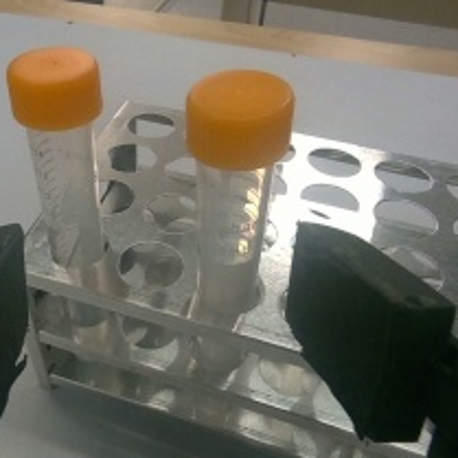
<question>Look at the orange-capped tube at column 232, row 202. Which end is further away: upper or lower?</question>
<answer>the lower end</answer>
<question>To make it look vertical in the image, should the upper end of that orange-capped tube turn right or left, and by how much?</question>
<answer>turn it left by 1°</answer>
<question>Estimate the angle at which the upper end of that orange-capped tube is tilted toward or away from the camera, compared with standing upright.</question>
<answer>toward the camera by 3°</answer>
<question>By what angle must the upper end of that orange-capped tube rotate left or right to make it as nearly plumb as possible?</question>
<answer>turn it right by 8°</answer>
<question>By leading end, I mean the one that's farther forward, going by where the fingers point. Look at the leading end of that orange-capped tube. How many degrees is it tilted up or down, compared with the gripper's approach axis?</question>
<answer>down by 60°</answer>
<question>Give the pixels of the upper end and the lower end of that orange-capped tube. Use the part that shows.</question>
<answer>column 234, row 71 and column 229, row 325</answer>
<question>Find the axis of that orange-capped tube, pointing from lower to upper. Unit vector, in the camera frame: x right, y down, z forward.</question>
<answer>[0.00, -0.71, -0.71]</answer>
